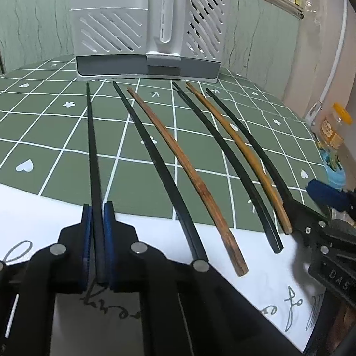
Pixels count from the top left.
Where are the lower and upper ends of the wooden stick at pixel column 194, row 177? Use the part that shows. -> column 244, row 274 and column 129, row 87
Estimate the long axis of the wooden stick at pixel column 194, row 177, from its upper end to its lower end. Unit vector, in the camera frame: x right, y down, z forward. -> x=0.44, y=0.74, z=-0.50
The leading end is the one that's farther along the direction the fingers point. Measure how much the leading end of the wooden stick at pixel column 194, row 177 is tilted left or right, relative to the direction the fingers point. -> 13° left
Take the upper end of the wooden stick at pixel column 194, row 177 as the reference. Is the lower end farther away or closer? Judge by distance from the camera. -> Closer
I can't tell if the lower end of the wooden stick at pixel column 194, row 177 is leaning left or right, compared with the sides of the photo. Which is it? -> Right
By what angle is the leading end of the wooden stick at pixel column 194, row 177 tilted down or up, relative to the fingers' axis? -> 30° up
